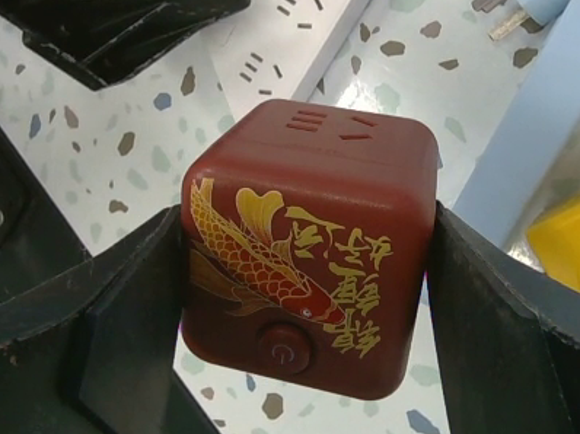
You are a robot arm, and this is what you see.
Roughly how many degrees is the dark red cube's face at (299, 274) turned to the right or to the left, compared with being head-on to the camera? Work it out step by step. Normal (right, down, forward): x=-0.25, y=0.42, z=-0.87
Result: left by 16°
